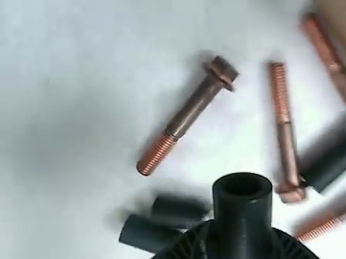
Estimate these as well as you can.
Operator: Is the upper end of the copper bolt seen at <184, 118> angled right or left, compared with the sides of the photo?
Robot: right
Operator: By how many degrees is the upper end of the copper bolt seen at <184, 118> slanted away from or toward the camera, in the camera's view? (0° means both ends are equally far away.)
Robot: 16° toward
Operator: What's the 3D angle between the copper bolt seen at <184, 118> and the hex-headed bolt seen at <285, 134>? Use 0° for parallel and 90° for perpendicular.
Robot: 50°
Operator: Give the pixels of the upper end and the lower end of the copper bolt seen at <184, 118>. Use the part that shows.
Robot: <228, 63> and <140, 173>
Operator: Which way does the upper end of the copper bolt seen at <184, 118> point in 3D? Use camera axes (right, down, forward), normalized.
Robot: (0.59, -0.75, -0.31)
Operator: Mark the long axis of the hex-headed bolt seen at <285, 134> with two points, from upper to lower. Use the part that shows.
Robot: <276, 62> and <294, 202>
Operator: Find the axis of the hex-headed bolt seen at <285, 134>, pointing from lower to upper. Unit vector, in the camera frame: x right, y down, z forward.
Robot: (-0.17, -0.98, -0.03)
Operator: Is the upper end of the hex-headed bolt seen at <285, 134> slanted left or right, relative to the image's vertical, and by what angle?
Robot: 7° left
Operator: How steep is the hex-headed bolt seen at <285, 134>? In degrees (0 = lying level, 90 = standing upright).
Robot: 7°
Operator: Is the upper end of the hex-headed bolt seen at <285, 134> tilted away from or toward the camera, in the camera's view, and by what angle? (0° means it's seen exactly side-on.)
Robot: 5° toward
